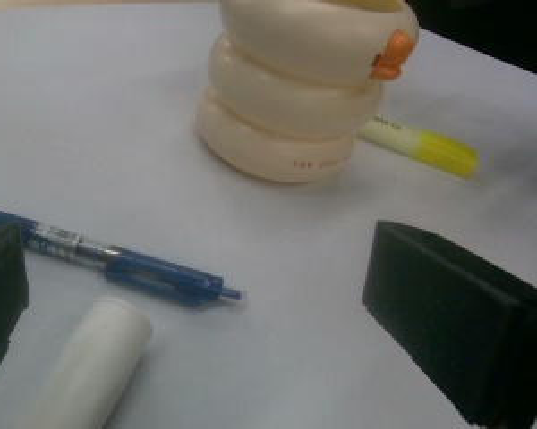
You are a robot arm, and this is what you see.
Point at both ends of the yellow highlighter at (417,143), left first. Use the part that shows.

(363,124) and (477,164)

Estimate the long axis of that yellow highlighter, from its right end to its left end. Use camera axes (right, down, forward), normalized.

x=-0.92, y=-0.39, z=-0.05

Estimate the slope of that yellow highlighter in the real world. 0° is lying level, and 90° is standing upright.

0 deg

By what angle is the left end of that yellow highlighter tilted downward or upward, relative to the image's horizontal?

19 deg upward

